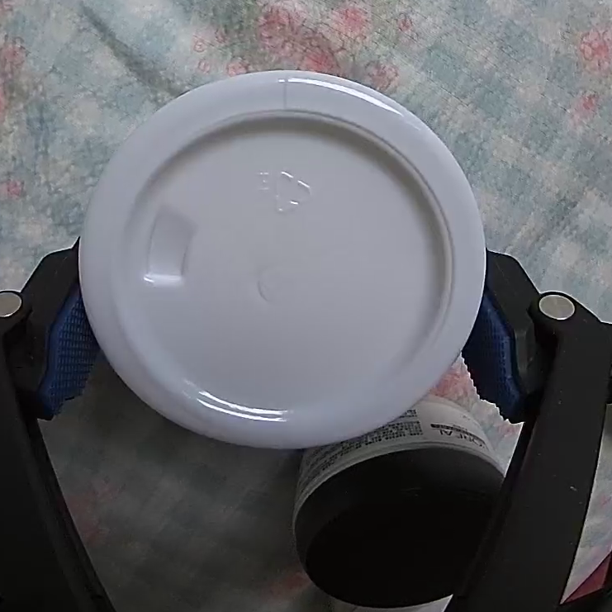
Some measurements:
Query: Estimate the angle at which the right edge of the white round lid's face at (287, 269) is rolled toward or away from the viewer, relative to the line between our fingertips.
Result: 0°
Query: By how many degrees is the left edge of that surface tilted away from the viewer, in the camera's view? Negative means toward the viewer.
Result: -1
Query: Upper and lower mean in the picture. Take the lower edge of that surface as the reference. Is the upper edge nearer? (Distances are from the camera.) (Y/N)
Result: Y
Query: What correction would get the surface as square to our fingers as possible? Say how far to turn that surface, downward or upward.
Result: turn it down by 25°
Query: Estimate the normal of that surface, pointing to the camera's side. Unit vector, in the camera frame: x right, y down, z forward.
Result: x=0.06, y=0.28, z=-0.96
